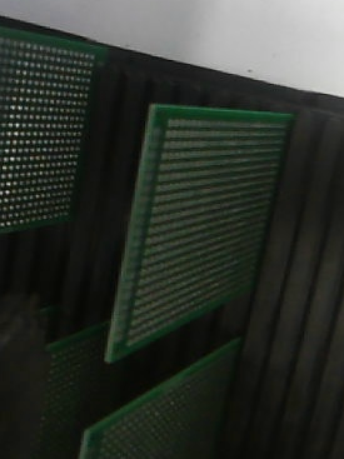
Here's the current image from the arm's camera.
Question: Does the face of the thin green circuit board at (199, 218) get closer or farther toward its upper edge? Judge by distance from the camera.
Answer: Closer.

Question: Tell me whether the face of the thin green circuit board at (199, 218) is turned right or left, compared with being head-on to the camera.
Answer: Right.

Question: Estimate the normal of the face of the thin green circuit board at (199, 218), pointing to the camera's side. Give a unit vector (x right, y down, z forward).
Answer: x=0.83, y=0.27, z=-0.48

